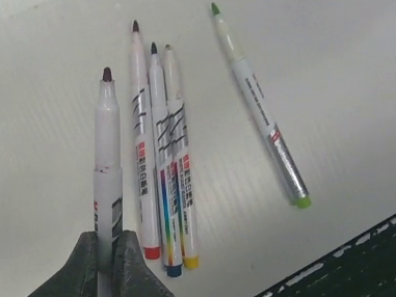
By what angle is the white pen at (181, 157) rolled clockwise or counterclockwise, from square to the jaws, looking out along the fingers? Counterclockwise by 9 degrees
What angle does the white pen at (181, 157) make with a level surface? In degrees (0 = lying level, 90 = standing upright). 2 degrees
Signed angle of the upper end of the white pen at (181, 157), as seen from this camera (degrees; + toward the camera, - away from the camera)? 3
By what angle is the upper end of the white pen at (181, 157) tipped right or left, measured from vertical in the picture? Left by 6 degrees
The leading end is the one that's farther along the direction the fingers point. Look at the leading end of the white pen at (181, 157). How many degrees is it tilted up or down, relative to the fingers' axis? Up by 46 degrees
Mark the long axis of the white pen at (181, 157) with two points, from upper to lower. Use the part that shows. (169, 45) and (193, 268)
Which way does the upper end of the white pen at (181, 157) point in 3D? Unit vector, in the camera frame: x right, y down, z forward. (-0.11, -0.99, -0.03)
